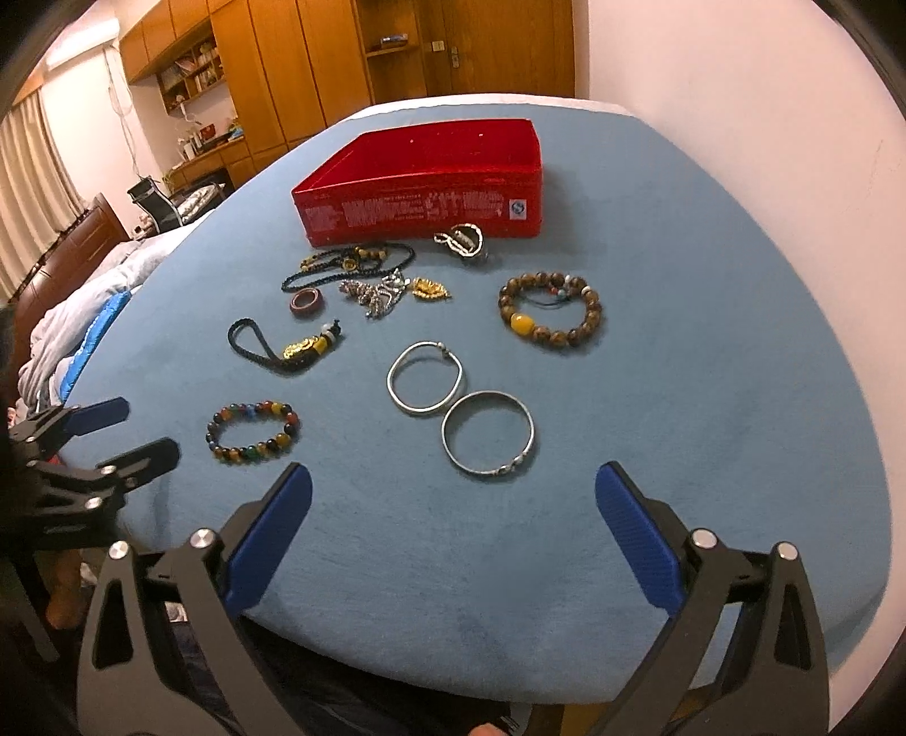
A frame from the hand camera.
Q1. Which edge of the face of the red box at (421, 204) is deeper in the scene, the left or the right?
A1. The left edge

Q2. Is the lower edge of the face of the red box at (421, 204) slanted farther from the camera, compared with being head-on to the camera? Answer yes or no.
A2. Yes

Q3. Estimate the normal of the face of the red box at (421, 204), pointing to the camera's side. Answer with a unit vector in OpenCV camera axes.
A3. [-0.14, 0.78, -0.61]

